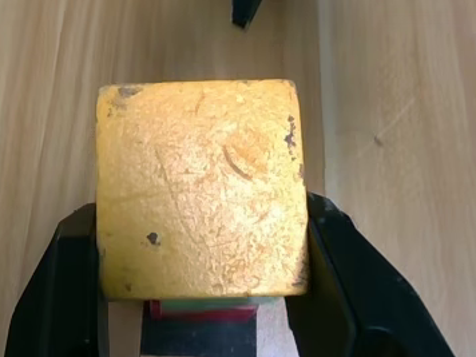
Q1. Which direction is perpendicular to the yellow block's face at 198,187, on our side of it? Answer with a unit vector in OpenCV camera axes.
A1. [0.14, -0.15, -0.98]

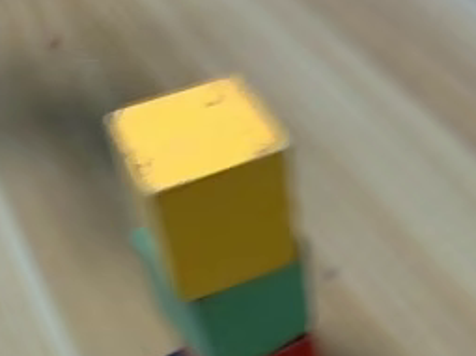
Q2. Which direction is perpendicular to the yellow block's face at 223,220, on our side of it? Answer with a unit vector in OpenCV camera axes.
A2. [0.37, 0.45, -0.81]

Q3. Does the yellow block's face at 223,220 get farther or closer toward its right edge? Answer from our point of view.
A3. Farther

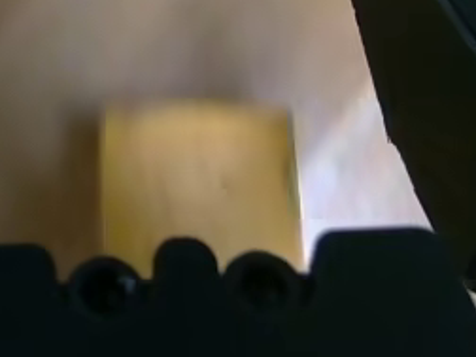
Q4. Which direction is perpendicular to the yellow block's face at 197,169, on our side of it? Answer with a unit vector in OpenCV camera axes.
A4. [0.20, -0.03, -0.98]

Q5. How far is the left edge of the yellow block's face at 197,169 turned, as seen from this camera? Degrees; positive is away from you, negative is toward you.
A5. -8

